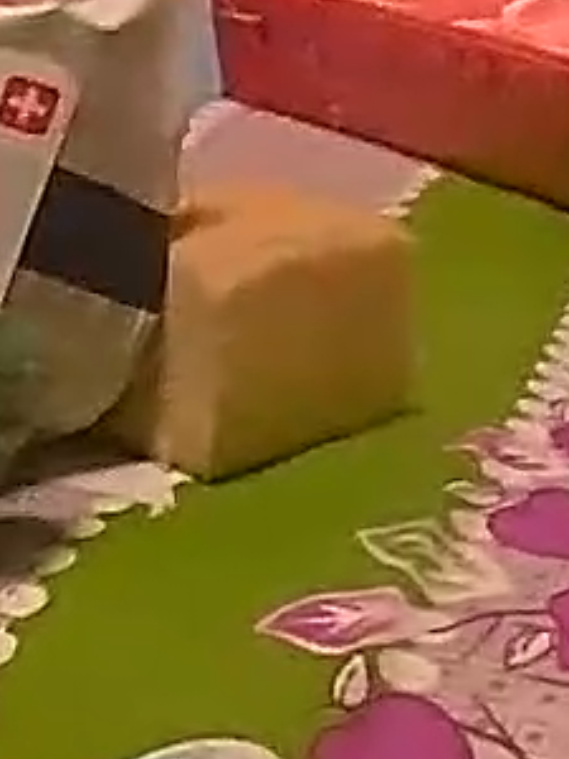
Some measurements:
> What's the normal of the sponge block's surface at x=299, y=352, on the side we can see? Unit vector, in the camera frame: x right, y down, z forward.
x=0.67, y=0.02, z=-0.75
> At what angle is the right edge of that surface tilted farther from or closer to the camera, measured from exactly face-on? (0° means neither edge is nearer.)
42 degrees farther from the camera
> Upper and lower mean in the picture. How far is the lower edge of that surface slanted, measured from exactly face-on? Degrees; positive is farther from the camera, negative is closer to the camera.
0
